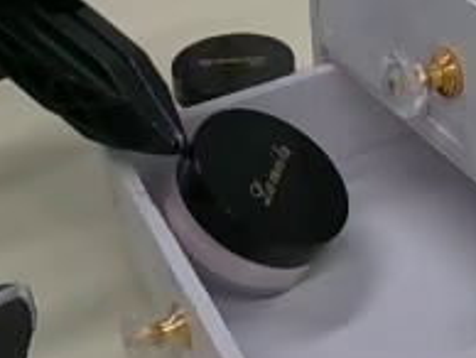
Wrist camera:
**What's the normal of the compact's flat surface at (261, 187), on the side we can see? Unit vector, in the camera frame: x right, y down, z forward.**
x=0.40, y=-0.56, z=-0.72

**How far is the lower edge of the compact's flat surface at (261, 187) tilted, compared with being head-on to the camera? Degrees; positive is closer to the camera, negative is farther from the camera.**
38

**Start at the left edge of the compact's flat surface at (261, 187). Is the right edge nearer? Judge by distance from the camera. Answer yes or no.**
No.

